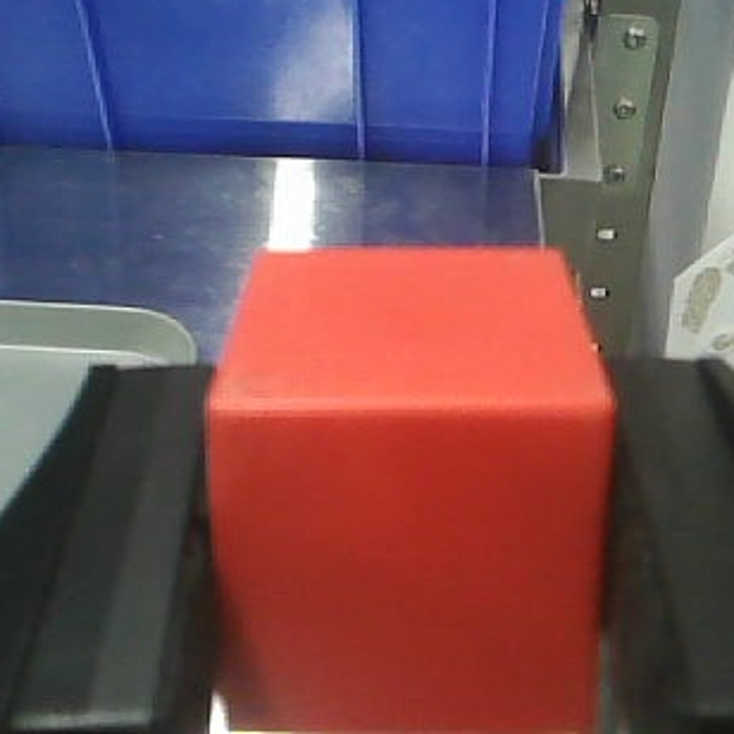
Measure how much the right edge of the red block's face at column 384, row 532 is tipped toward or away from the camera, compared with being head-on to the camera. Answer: away from the camera by 9°
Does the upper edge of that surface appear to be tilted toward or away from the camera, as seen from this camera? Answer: toward the camera
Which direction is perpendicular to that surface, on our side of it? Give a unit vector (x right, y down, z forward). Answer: [0.10, 0.54, -0.83]
